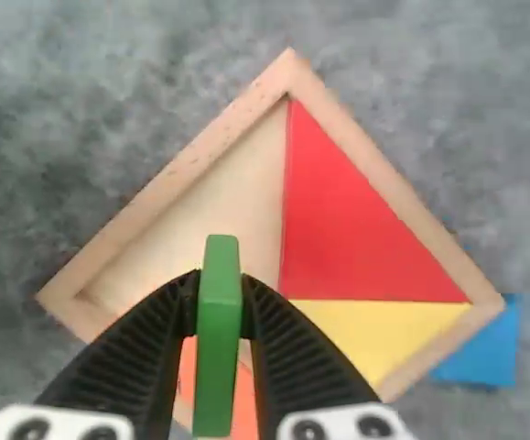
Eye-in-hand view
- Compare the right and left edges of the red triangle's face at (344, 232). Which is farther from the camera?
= right
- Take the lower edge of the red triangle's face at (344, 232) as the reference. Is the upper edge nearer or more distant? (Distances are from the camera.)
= nearer
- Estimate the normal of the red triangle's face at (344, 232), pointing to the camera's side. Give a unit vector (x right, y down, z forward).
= x=0.08, y=0.20, z=-0.98
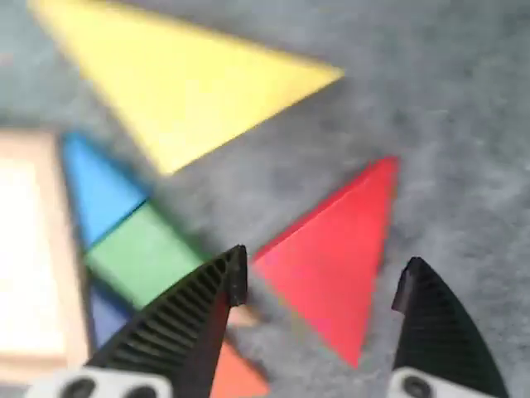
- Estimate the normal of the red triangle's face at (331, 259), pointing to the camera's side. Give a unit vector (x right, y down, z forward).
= x=-0.04, y=0.38, z=-0.92
